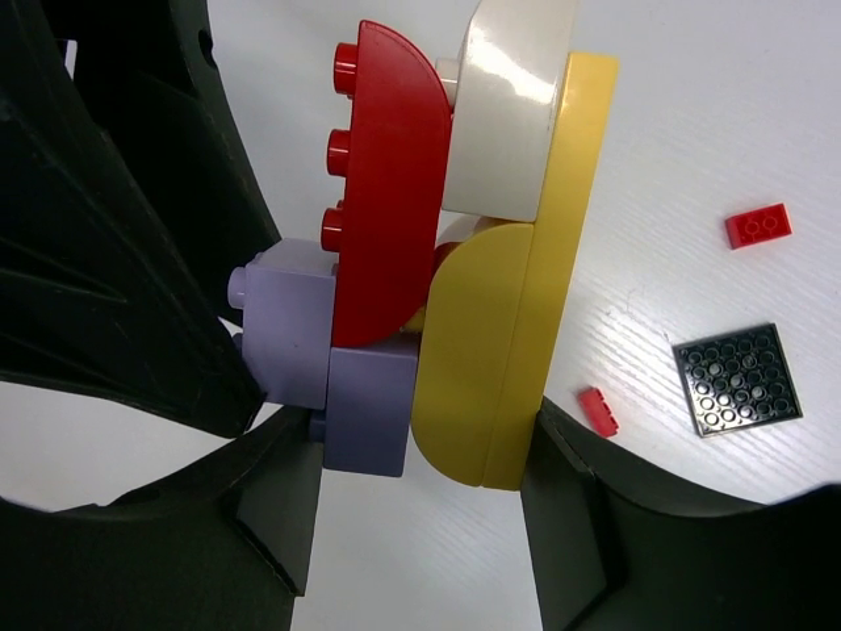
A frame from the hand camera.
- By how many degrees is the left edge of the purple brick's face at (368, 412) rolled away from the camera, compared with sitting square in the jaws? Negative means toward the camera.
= 1
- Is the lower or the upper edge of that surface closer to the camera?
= the upper edge
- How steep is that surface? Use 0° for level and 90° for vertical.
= 23 deg
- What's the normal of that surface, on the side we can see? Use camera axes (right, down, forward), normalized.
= (-0.02, 0.32, -0.95)
